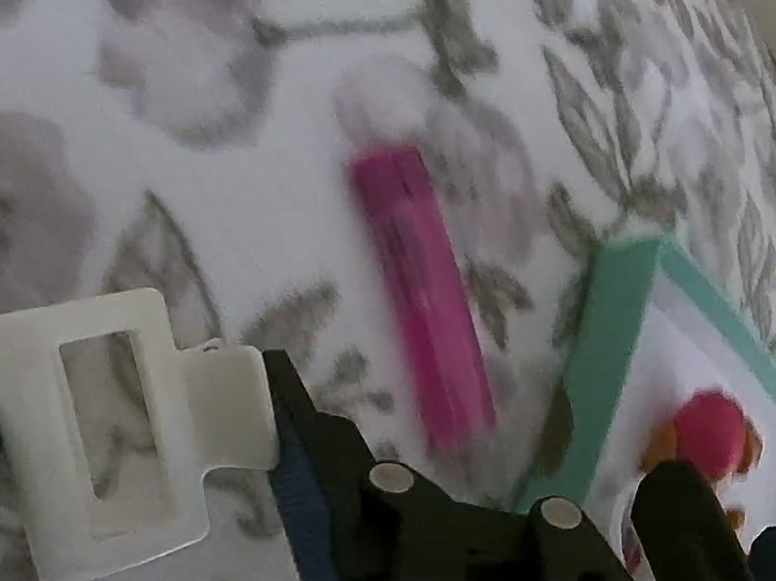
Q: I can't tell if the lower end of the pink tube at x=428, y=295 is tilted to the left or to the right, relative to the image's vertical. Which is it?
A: right
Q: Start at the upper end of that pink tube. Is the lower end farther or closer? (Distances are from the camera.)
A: farther
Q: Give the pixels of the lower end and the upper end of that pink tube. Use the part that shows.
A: x=466, y=448 and x=378, y=145
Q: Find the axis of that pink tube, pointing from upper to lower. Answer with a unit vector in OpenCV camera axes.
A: [0.31, 0.94, 0.12]
